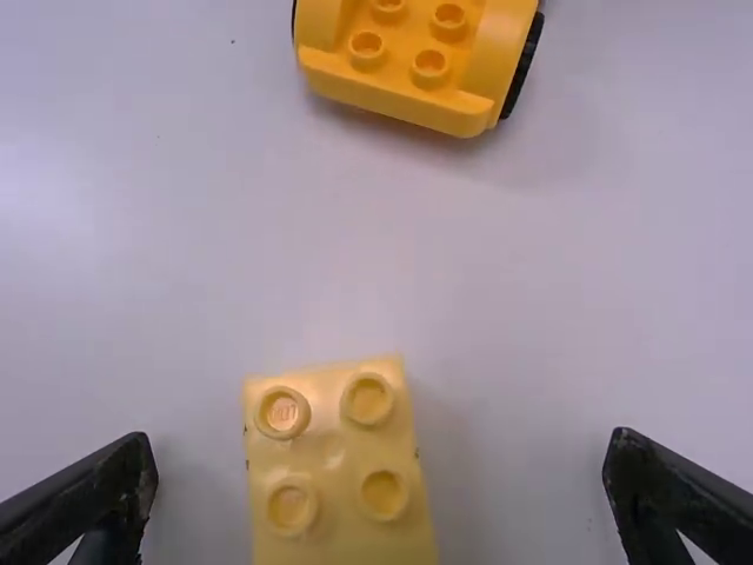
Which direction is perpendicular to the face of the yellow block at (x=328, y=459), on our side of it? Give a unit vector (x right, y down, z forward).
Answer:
(0.07, -0.28, -0.96)
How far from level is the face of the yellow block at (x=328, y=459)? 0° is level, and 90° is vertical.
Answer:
5 deg
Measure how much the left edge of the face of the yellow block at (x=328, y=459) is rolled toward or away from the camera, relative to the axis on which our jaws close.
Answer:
Toward by 5 deg
